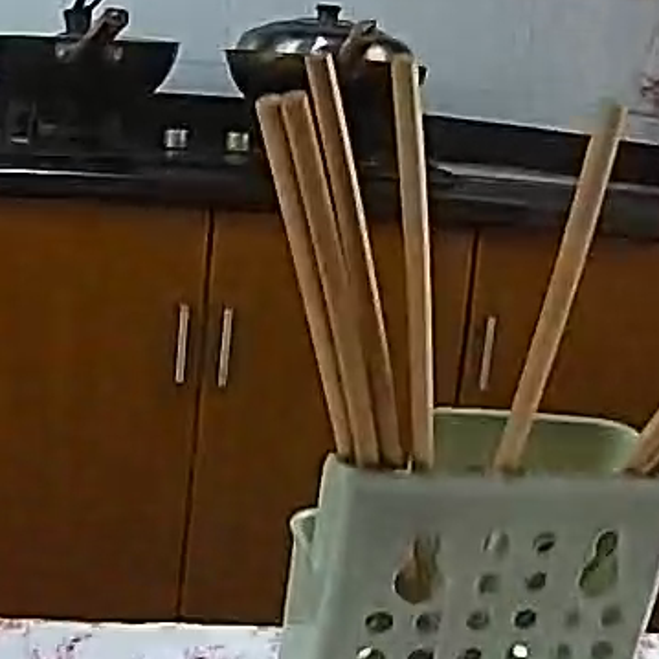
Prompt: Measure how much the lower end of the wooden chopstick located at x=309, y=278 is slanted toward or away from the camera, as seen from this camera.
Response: Away by 34°

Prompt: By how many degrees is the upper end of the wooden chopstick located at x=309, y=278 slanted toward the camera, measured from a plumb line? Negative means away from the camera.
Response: 26

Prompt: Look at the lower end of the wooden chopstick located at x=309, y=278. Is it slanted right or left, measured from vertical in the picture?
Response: Right

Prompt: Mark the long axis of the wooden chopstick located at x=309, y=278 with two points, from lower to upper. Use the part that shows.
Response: x=347, y=460 and x=265, y=96

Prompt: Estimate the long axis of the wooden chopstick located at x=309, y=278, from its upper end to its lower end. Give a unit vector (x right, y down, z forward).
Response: x=0.17, y=0.79, z=0.59

